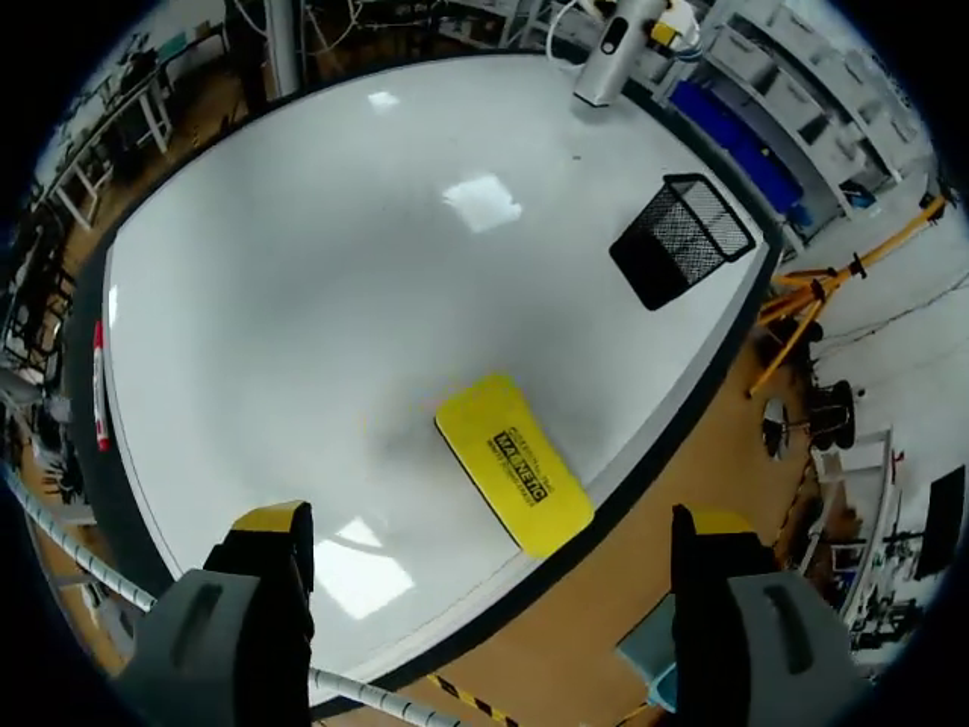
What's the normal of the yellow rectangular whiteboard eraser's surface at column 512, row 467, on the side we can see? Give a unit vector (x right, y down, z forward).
x=0.16, y=-0.33, z=-0.93

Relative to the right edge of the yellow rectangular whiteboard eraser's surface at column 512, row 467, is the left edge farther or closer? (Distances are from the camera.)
Closer.

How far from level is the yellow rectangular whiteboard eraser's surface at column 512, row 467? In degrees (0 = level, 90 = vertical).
3 deg.

